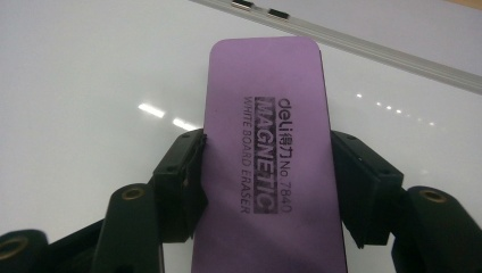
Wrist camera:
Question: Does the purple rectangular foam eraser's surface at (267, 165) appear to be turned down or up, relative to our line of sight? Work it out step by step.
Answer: Normal (right, down, forward): (-0.09, -0.32, -0.94)
Result: up

